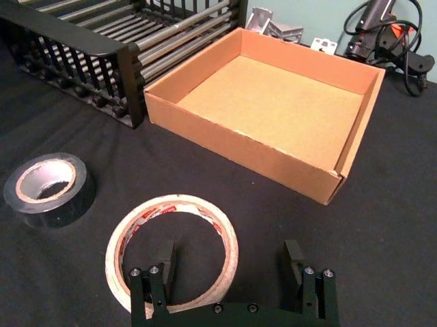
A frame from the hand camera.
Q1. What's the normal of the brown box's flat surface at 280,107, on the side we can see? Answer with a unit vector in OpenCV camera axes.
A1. (0.03, -0.67, -0.74)

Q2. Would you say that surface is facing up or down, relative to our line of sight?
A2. Up.

